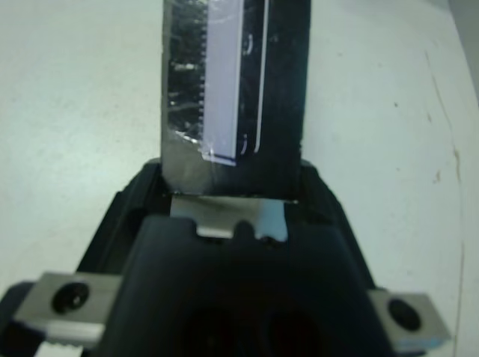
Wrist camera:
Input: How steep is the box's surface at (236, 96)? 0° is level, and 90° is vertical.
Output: 25°
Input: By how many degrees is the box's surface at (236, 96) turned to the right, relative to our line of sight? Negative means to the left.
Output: 1
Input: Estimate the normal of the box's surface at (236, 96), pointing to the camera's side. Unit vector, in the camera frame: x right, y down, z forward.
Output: x=0.03, y=0.08, z=-1.00
